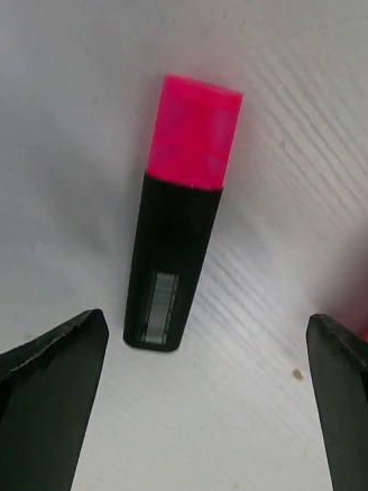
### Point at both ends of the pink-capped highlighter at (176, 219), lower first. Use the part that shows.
(151, 349) and (203, 82)

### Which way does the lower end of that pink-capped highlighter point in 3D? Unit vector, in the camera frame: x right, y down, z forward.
[-0.19, 0.90, 0.40]

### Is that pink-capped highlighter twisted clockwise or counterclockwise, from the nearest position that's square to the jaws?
CW

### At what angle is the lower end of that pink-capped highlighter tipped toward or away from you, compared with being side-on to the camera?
22° away

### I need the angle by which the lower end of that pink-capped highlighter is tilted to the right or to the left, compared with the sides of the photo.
11° left

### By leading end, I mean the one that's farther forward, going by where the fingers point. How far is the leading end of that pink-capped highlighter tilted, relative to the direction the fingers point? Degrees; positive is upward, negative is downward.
66

